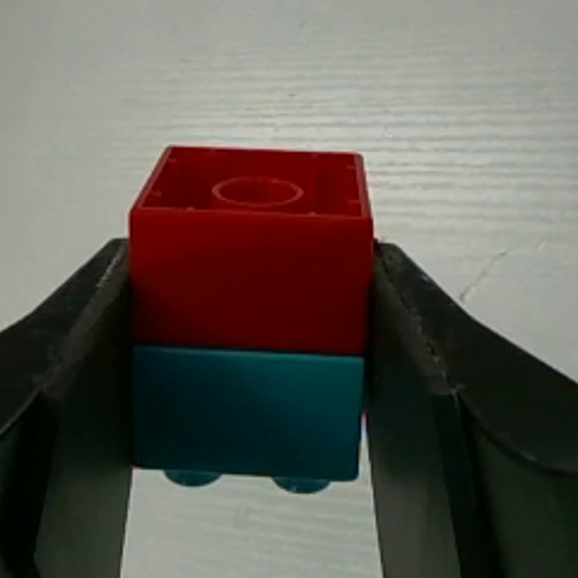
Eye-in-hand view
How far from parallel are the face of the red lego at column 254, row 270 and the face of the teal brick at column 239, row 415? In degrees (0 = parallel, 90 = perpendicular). 5 degrees
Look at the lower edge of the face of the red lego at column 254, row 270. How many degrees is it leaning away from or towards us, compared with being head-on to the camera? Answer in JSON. {"direction": "away", "degrees": 18}
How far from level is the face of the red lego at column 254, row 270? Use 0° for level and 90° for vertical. 34 degrees
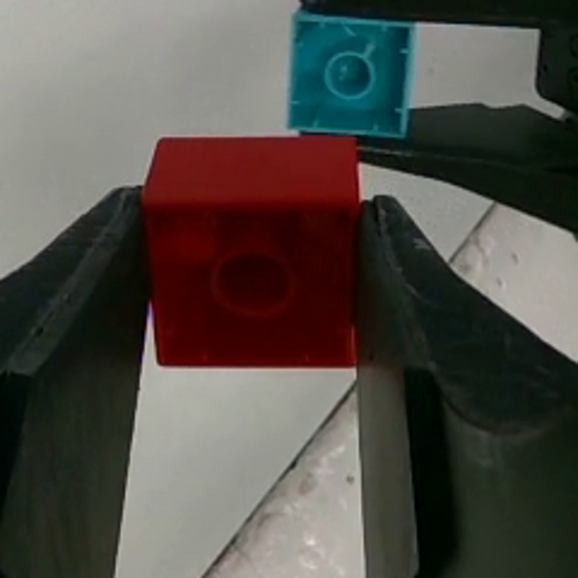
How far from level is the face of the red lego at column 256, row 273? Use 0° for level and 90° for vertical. 41 degrees
